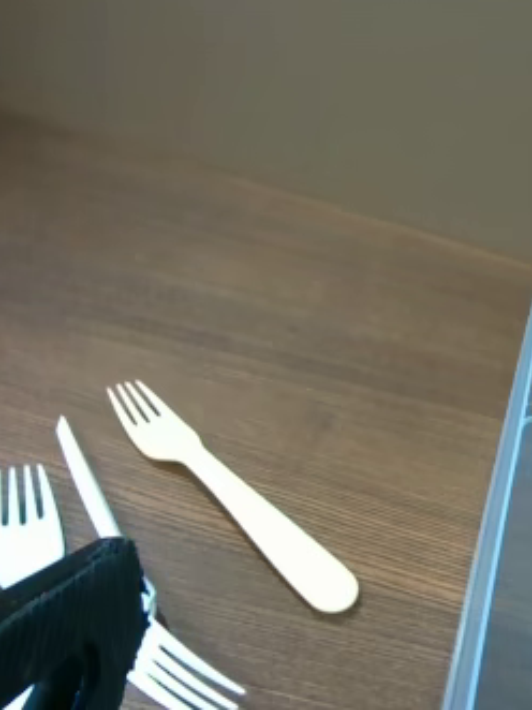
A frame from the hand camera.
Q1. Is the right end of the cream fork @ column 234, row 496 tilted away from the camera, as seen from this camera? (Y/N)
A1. N

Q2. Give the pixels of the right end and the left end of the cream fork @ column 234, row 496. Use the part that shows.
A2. column 351, row 604 and column 113, row 384

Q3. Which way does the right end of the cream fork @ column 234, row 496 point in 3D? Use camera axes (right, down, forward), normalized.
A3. (0.62, 0.49, -0.61)

